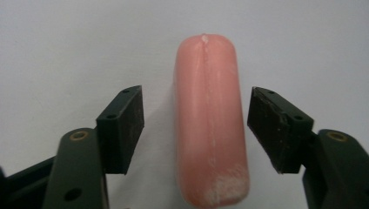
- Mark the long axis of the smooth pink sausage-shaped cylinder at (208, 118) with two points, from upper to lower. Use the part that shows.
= (200, 35) and (217, 207)
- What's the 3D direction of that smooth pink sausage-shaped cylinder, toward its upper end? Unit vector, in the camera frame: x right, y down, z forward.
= x=-0.07, y=-0.97, z=0.22
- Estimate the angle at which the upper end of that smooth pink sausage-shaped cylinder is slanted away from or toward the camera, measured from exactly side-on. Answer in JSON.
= {"direction": "away", "degrees": 10}
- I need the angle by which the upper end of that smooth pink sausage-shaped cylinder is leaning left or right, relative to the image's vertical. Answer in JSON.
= {"direction": "left", "degrees": 6}
